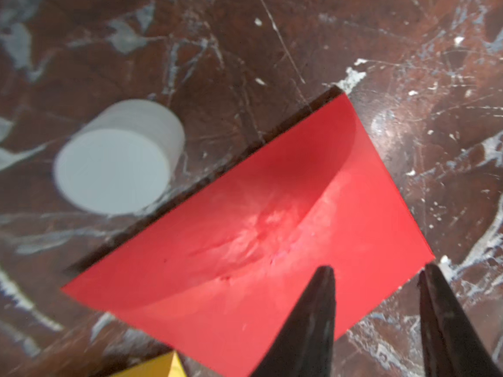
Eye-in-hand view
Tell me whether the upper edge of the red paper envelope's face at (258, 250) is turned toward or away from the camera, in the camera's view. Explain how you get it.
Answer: Normal (right, down, forward): x=0.05, y=0.54, z=-0.84
Result: Toward the camera
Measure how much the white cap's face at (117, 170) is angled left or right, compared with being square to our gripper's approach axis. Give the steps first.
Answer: Normal (right, down, forward): x=0.03, y=0.53, z=-0.84
Fingers: x=0.32, y=-0.63, z=0.71
Result: Right by 22°
